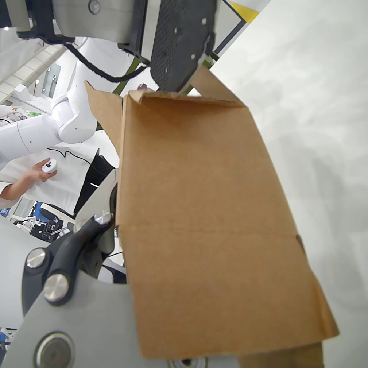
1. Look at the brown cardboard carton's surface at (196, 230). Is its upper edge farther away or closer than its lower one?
Farther away.
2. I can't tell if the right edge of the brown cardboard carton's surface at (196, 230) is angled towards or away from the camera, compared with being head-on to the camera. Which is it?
Away.
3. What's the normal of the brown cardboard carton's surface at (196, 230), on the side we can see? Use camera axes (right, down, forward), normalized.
[0.29, -0.48, -0.83]
